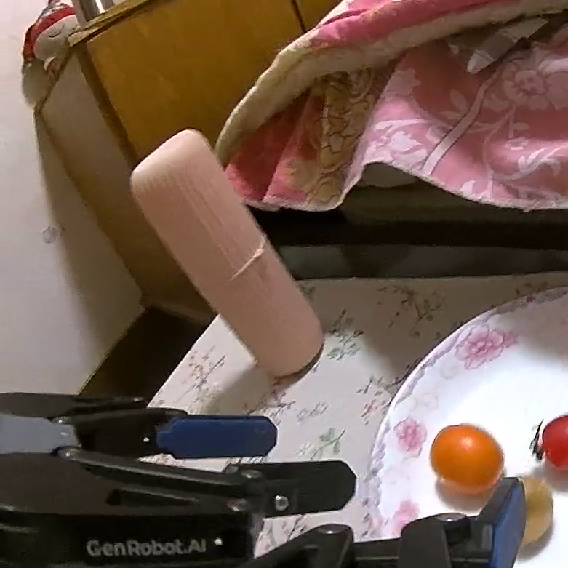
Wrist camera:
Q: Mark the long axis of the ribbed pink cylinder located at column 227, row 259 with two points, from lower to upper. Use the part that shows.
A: column 308, row 366 and column 156, row 148
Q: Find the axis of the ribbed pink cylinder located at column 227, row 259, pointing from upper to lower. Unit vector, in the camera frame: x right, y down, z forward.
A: x=0.54, y=0.73, z=0.42
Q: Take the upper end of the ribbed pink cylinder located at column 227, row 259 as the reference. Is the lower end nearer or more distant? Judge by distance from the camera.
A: More distant
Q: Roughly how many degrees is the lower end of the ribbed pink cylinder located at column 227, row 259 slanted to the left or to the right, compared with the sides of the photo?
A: 35° to the right
